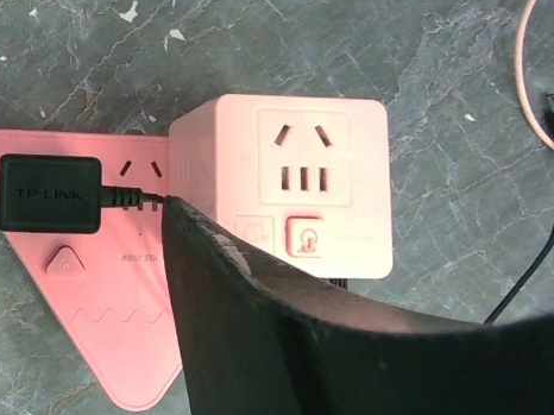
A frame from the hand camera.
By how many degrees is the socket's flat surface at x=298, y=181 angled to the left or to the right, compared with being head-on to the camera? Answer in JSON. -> {"direction": "right", "degrees": 27}
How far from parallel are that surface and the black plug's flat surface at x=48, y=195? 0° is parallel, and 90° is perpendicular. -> 3 deg
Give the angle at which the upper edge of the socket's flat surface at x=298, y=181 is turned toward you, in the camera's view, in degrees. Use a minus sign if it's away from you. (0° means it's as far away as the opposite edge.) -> -3
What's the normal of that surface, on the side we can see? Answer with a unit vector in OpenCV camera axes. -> x=0.42, y=0.00, z=-0.91
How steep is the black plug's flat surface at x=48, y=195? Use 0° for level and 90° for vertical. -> 10 deg
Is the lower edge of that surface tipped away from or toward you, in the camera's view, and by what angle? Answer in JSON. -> {"direction": "away", "degrees": 1}
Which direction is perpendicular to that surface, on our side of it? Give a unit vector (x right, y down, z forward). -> x=0.46, y=0.03, z=-0.89
